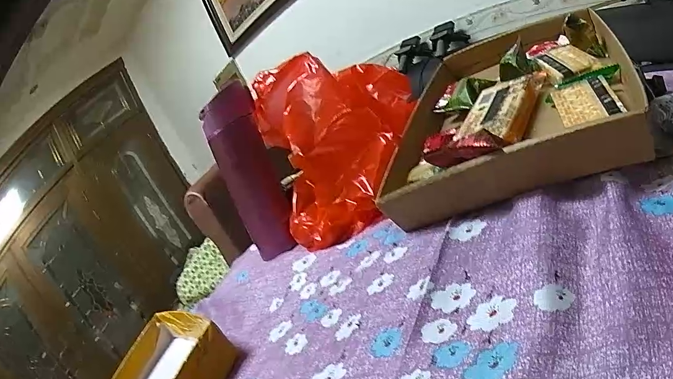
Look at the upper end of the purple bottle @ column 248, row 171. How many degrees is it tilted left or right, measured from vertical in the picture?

left by 22 deg

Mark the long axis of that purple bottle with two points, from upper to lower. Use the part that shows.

column 218, row 89 and column 285, row 251

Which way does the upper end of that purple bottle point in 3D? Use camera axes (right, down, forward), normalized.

x=-0.40, y=-0.91, z=-0.13

